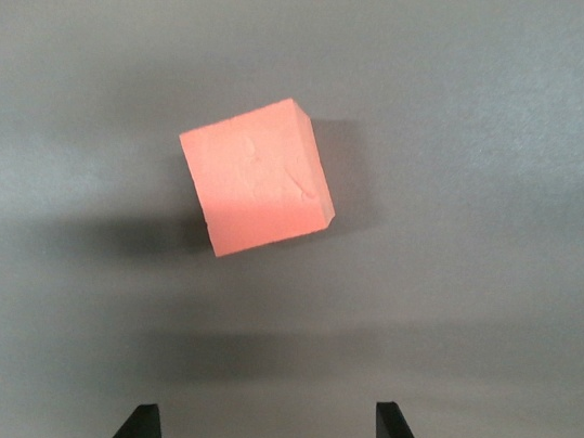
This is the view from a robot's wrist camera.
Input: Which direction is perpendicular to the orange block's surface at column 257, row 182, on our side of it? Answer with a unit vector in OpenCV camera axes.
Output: [-0.17, 0.09, -0.98]
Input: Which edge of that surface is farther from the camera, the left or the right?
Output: The left edge.
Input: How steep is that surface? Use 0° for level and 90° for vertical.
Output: 1°.
